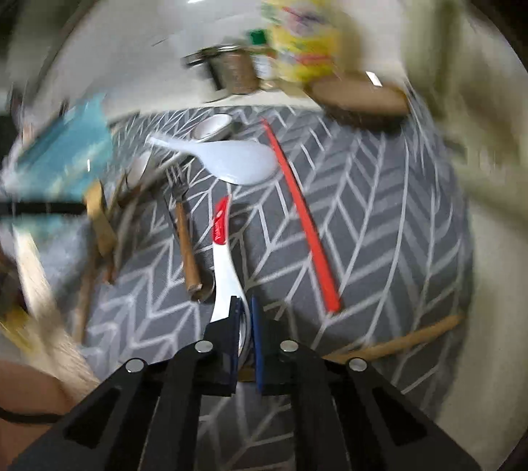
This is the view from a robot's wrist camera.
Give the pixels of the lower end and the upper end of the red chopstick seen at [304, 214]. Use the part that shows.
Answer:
[335, 313] and [263, 118]
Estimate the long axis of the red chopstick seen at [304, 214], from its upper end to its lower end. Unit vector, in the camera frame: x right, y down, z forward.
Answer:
x=0.17, y=0.80, z=-0.57
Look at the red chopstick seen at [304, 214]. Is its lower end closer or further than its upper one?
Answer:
closer
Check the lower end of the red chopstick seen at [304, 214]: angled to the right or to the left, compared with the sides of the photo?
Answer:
right
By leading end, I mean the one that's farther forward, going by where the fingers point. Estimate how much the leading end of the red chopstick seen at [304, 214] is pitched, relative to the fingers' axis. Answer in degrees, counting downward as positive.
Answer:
-42
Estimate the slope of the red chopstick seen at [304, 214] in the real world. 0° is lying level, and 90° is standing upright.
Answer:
1 degree
